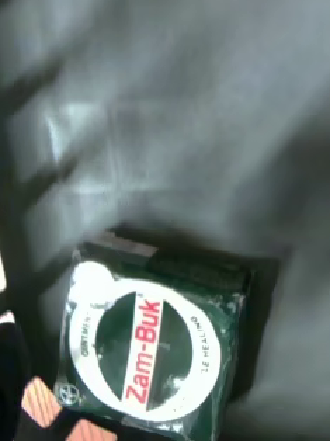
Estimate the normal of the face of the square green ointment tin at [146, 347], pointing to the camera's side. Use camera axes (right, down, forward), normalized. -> (-0.30, 0.27, -0.92)
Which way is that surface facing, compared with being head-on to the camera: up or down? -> Down
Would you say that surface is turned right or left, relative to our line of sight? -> Left
